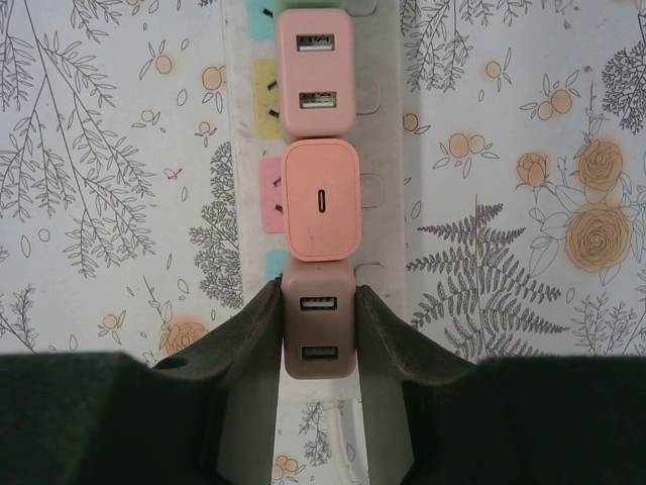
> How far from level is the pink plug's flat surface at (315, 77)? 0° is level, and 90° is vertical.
1 deg
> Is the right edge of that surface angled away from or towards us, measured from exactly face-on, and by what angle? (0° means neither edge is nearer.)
away by 3 deg
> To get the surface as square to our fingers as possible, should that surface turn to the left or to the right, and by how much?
turn it left by 6 deg
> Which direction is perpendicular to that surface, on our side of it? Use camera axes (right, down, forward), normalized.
(0.07, 0.16, -0.98)
